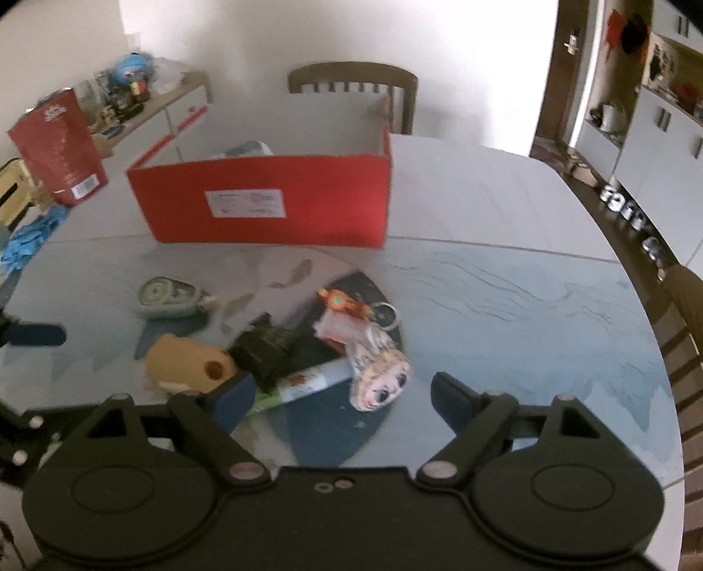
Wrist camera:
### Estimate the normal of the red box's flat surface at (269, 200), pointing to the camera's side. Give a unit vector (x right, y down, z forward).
x=-0.09, y=0.79, z=-0.61

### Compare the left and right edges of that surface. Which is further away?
Left.

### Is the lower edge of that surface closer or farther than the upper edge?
Farther.

